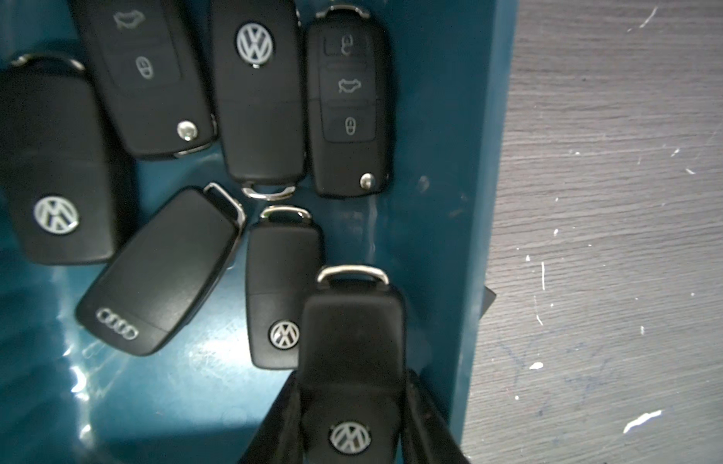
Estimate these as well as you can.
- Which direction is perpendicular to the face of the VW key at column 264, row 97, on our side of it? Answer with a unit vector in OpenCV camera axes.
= x=0.18, y=0.20, z=-0.96
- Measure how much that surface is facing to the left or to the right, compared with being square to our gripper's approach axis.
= 11 degrees to the right
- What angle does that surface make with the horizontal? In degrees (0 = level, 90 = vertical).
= 1 degree
